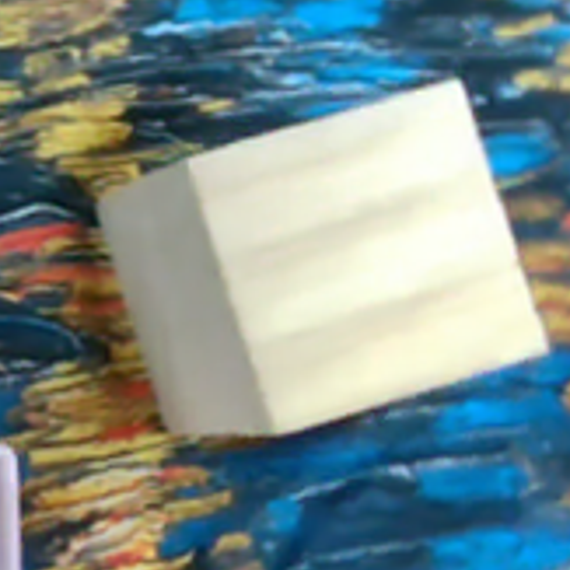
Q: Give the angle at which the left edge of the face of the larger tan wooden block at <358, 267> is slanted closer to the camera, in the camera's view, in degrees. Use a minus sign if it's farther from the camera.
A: 27
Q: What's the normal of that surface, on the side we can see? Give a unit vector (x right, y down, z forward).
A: x=0.41, y=-0.12, z=-0.90
